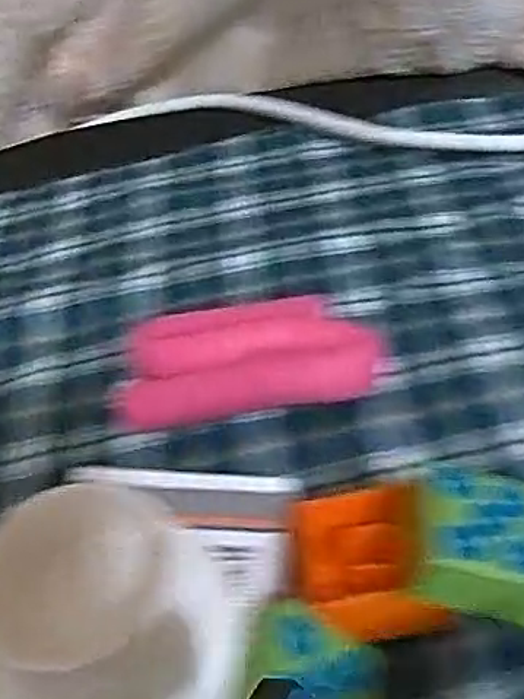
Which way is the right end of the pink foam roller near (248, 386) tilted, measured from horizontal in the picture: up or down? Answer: up
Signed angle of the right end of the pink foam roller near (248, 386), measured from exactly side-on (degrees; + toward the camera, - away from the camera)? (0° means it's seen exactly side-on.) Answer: 7
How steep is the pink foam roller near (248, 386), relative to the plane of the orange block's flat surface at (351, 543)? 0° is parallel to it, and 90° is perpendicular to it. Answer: 5°
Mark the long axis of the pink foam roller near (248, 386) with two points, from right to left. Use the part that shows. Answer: (385, 358) and (113, 416)
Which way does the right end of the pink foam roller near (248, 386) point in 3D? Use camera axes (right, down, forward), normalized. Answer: x=0.98, y=-0.19, z=-0.11
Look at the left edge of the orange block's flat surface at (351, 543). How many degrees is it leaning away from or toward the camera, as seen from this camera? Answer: away by 5°
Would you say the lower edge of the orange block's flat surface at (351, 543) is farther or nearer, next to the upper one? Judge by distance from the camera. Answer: nearer
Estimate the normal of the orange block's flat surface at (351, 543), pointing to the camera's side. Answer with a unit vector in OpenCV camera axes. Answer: x=-0.13, y=-0.72, z=-0.68
